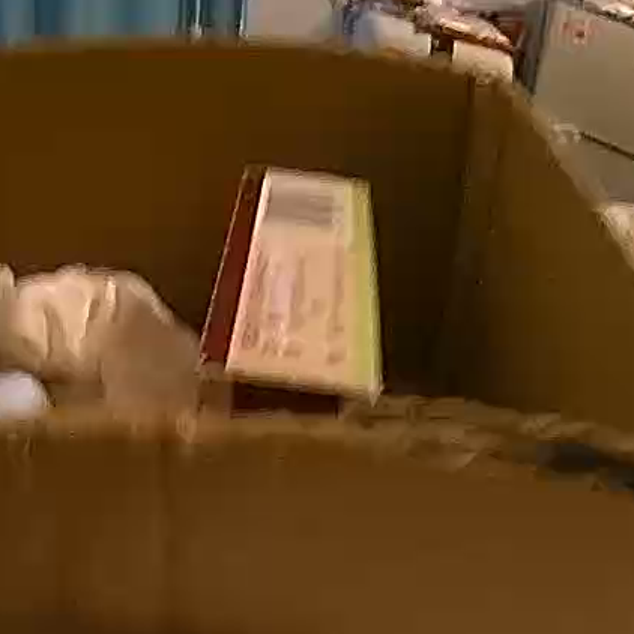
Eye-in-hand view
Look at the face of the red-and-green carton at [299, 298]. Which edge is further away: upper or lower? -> upper
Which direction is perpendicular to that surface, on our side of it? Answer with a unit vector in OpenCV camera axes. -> x=0.12, y=-0.86, z=-0.49
